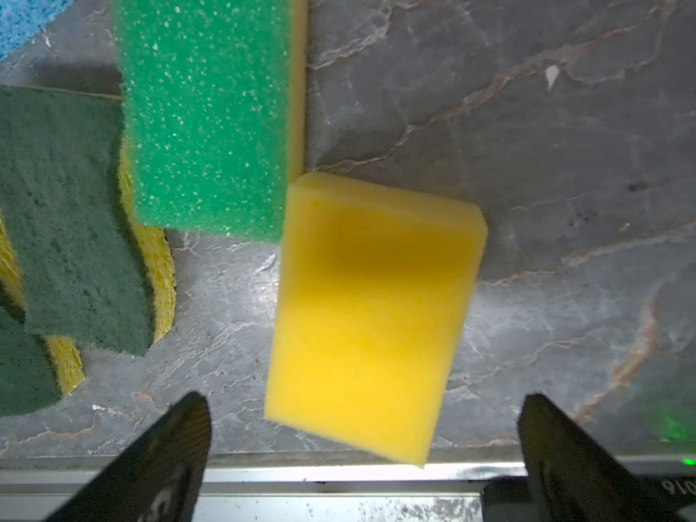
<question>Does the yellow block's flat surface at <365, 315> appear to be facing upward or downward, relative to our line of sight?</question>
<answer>Down.</answer>
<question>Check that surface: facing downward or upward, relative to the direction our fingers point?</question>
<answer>Up.</answer>
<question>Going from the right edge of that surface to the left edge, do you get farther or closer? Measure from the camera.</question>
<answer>Farther.</answer>
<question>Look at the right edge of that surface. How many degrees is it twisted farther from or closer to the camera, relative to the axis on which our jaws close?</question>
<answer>Closer by 12°.</answer>
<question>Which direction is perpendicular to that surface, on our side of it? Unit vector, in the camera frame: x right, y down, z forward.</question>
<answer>(-0.24, 0.39, -0.89)</answer>
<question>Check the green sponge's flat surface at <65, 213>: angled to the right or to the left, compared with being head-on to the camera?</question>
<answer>Left.</answer>
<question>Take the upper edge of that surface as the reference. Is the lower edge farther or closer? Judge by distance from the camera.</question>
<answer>Farther.</answer>
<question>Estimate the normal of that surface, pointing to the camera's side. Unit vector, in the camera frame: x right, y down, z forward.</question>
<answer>(-0.23, 0.38, -0.90)</answer>
